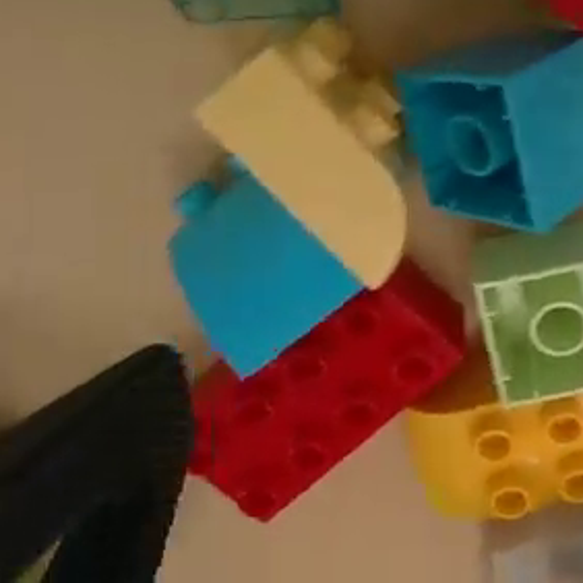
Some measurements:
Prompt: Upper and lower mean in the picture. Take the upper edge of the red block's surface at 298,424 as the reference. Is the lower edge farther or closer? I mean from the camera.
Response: Farther.

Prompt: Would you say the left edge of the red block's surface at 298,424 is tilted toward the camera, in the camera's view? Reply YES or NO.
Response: NO

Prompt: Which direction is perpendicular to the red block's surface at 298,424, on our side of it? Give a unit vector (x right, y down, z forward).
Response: x=-0.23, y=0.51, z=-0.83

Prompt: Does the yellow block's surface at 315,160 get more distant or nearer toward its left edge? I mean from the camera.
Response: More distant.

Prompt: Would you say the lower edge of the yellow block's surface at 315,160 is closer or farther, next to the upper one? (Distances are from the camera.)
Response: Farther.

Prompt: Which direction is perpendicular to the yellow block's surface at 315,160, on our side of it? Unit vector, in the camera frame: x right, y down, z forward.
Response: x=-0.21, y=0.44, z=-0.87

